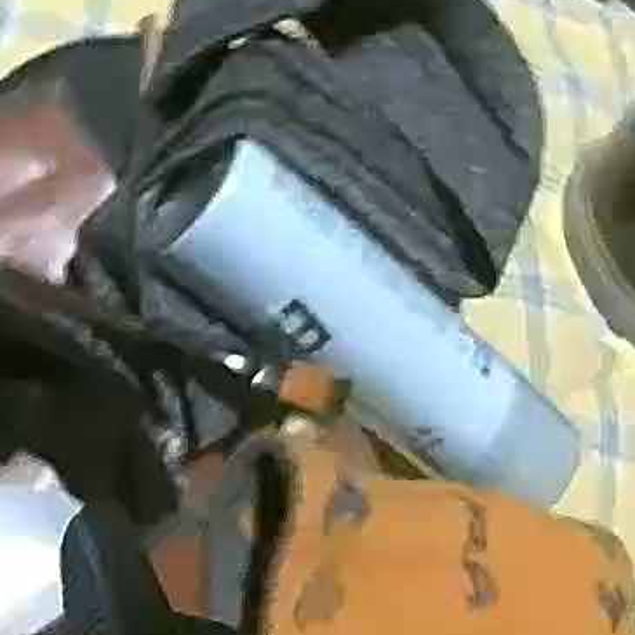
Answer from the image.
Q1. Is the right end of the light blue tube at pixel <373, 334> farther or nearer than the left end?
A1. Farther

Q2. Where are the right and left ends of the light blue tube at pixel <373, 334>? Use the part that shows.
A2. <555, 501> and <182, 173>

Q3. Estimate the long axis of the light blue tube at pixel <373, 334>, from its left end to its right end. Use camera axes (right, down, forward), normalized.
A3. (0.71, 0.58, 0.40)

